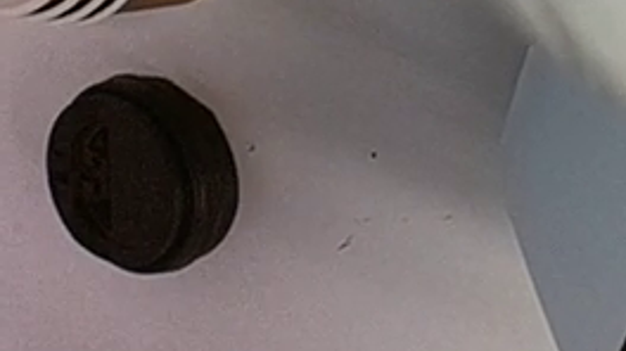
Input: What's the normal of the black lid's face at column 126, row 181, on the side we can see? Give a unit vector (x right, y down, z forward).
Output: [-0.39, 0.19, -0.90]
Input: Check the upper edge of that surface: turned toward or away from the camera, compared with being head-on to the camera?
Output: toward
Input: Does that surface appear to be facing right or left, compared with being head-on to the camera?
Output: left
